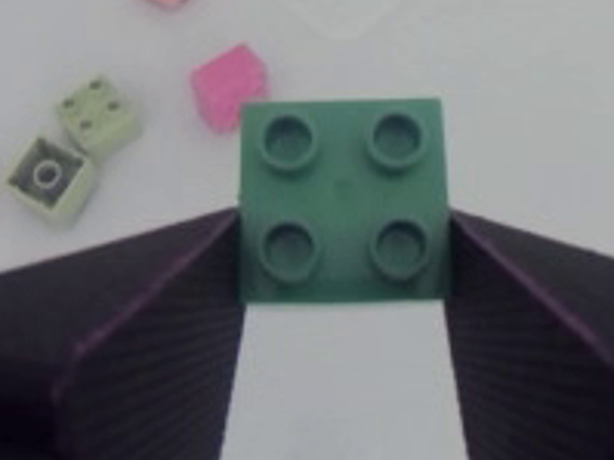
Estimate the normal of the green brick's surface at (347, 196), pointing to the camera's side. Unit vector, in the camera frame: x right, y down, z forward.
x=-0.07, y=-0.08, z=-0.99

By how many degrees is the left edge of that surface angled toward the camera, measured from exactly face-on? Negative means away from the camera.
-1

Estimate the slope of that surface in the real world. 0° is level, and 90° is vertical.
19 deg

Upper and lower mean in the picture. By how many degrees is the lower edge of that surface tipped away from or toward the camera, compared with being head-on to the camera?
Toward the camera by 7 deg

